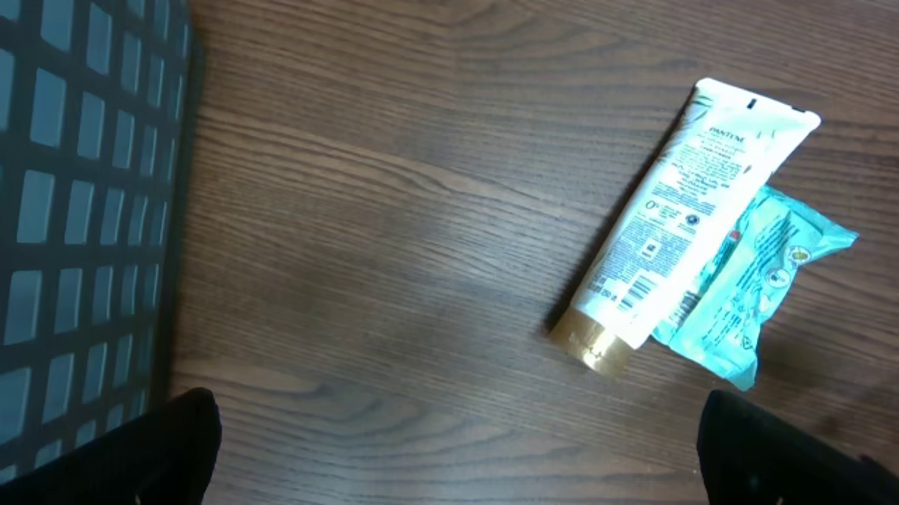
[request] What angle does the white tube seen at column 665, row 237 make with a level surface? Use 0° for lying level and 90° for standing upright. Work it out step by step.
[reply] Ends: upper column 760, row 91; lower column 583, row 361
Axis, lower to upper (right, down, forward): (0.58, -0.80, 0.12)
Up: (0.03, -0.01, -1.00)
Result: 5°
